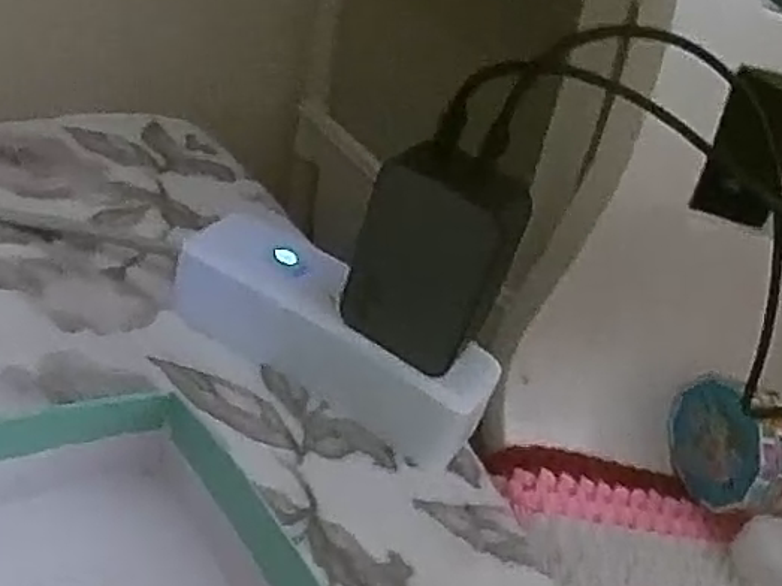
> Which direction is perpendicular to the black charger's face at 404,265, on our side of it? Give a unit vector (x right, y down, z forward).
(-0.37, 0.39, -0.84)
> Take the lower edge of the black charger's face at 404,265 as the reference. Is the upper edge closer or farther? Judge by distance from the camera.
Closer.
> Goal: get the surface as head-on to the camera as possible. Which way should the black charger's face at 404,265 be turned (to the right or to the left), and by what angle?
Turn it 23 degrees right.
